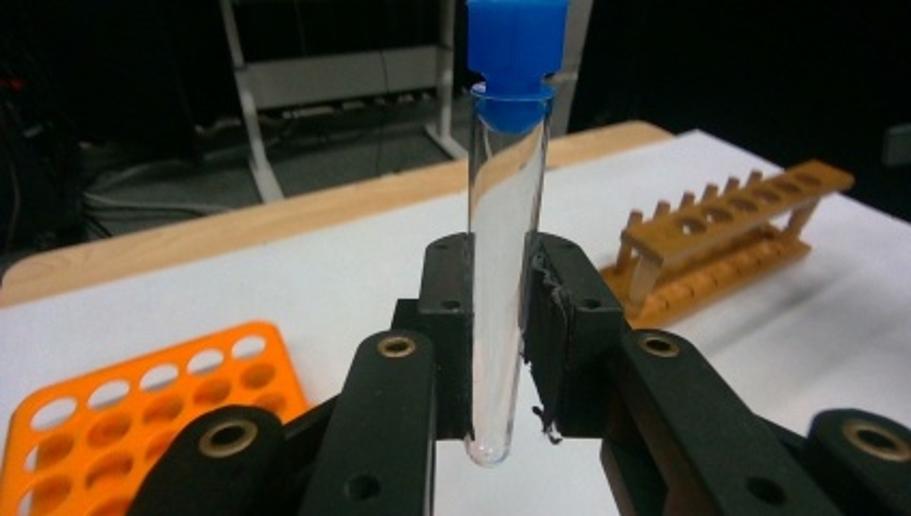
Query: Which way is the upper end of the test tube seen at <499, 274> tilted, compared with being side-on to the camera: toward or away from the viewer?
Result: toward the viewer
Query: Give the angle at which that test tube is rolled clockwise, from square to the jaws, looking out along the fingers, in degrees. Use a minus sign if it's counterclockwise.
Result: 0
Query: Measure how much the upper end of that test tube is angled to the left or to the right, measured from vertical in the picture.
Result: to the right by 3°
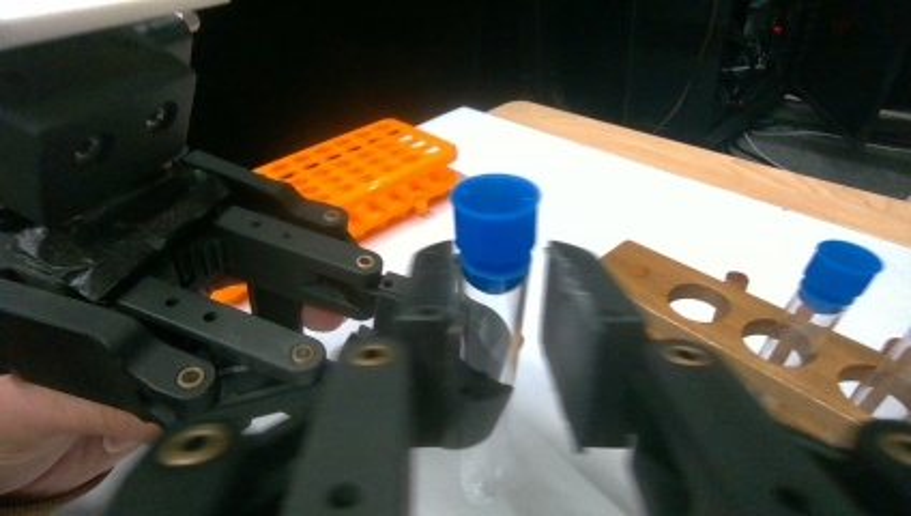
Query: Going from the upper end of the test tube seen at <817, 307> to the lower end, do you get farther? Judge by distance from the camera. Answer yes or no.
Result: yes
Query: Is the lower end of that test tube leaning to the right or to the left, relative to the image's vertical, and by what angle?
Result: to the left by 31°
